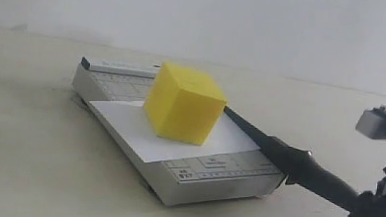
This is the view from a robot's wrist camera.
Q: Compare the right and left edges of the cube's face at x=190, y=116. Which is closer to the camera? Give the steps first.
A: Normal (right, down, forward): (0.22, 0.54, -0.81)
Result: left
